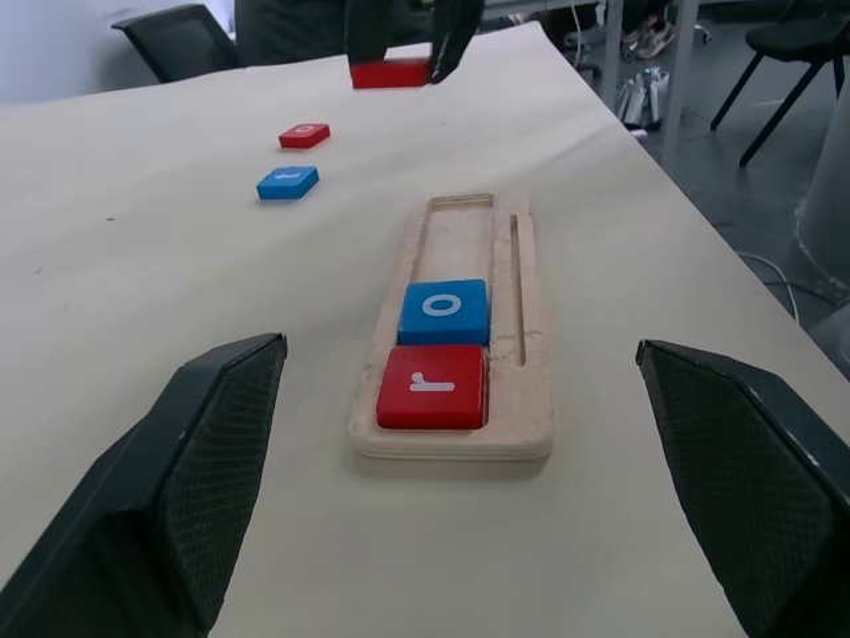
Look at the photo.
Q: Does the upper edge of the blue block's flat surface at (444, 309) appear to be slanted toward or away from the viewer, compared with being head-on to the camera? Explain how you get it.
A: Normal (right, down, forward): [-0.14, -0.80, -0.59]
Result: Away
